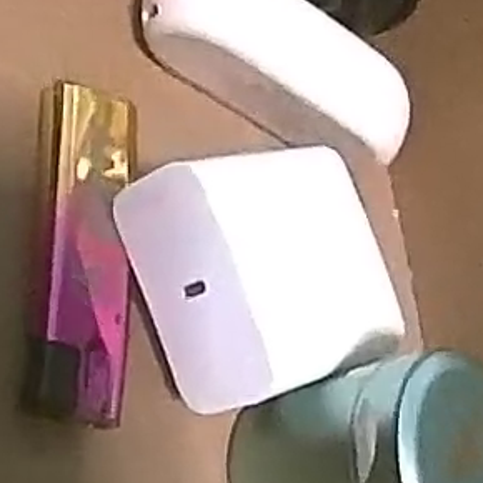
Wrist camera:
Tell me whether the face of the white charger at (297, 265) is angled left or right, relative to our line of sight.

Right

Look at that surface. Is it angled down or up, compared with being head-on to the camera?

Up

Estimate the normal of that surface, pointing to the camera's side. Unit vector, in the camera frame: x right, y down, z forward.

x=0.64, y=-0.26, z=-0.72

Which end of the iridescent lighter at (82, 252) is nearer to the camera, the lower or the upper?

Lower

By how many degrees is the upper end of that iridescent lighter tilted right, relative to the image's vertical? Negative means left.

1

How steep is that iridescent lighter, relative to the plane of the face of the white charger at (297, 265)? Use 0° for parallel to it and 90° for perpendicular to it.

3 deg

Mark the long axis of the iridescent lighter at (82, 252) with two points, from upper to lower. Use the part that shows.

(82, 84) and (74, 420)

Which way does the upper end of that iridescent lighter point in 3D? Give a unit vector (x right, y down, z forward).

x=0.02, y=-0.91, z=0.42

